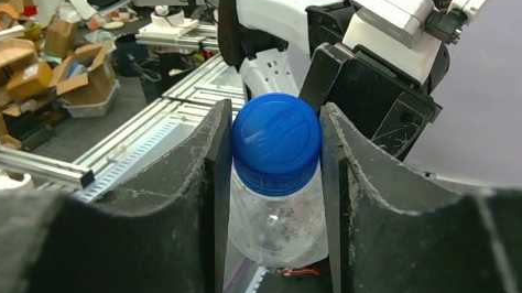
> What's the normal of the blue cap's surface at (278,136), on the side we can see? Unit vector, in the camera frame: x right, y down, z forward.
(0.01, -0.23, -0.97)
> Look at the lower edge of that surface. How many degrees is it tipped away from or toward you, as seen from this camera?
15° toward me
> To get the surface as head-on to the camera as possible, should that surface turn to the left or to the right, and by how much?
Turn it 3° to the left
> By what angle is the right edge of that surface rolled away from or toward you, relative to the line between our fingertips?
3° away from me
